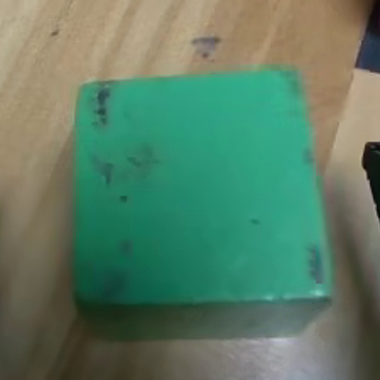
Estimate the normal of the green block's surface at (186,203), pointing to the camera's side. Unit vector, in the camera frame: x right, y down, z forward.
x=-0.01, y=-0.33, z=-0.94
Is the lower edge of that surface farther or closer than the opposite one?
closer
